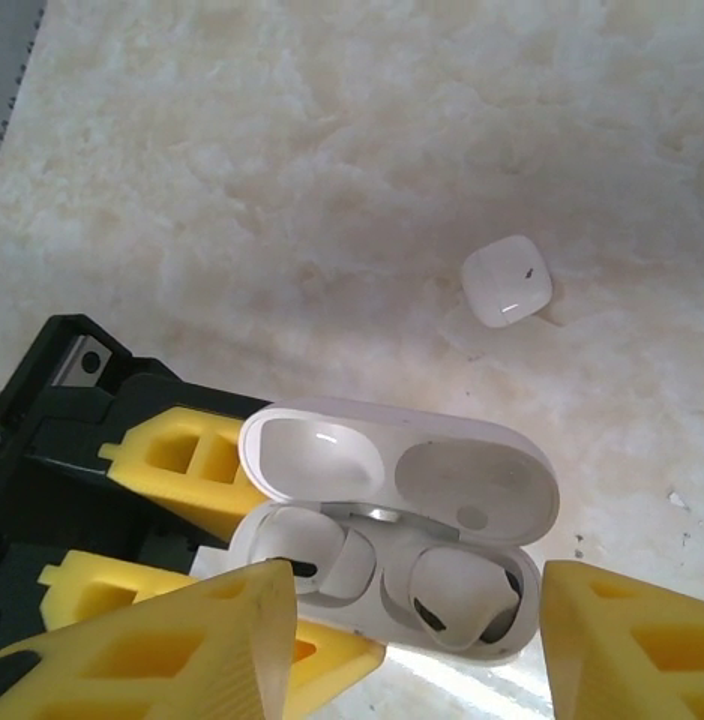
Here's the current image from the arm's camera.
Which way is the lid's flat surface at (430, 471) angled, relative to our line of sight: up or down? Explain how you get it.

Normal (right, down, forward): [-0.36, 0.38, -0.86]
Result: down

